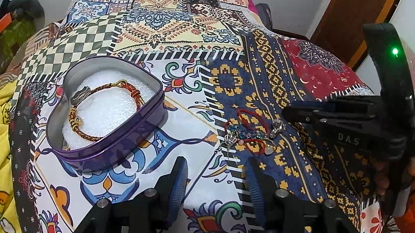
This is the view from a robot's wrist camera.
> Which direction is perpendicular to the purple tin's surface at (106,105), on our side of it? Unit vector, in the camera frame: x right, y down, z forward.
(0.25, -0.54, -0.81)
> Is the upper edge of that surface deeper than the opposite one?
Yes
